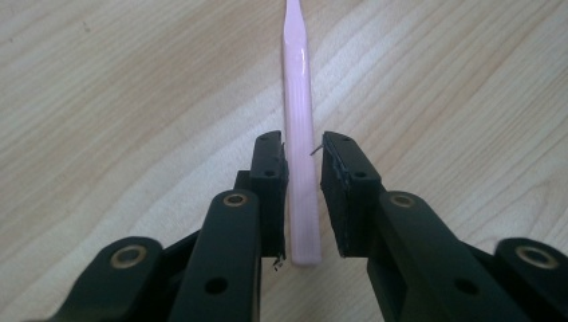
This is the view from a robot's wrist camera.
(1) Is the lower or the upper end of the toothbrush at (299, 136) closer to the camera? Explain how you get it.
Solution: Ends: lower (306, 265); upper (292, 0)
Axis, upper to lower (right, down, forward): (0.04, 0.99, -0.15)
Result: Lower
